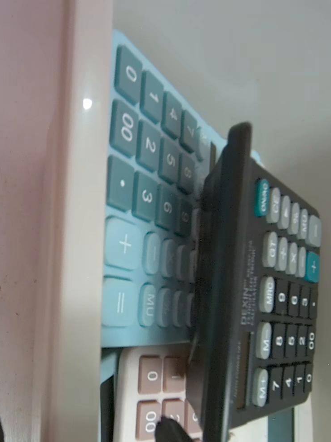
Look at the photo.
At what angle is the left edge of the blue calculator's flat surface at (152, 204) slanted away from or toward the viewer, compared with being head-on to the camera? 55° toward.
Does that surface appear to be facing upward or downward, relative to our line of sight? Up.
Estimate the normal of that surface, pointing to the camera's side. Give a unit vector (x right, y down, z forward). x=0.84, y=-0.10, z=-0.54
